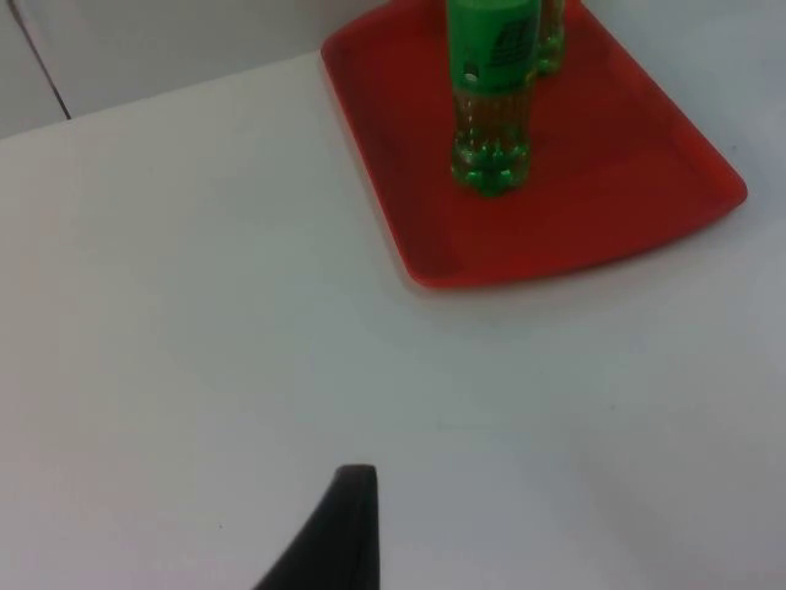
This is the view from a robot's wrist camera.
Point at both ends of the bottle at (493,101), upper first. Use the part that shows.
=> (497,0) and (488,196)
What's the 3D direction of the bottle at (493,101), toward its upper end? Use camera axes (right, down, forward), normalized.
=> [-0.08, -0.55, -0.83]
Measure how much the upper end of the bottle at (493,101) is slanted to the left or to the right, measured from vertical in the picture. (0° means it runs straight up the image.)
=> 3° to the right
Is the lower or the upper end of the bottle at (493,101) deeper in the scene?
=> the lower end
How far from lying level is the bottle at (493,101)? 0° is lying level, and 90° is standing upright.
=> 83°
